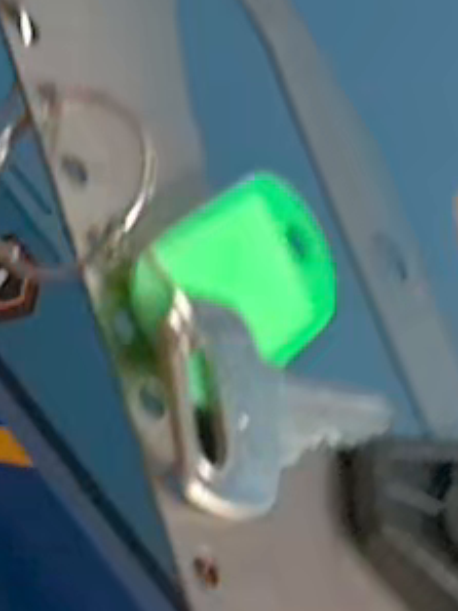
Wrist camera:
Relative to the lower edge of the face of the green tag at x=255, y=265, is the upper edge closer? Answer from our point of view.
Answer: no
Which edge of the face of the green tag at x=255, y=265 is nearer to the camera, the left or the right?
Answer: the left edge
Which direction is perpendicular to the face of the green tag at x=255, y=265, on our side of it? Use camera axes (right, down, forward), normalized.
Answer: x=0.78, y=-0.35, z=-0.52
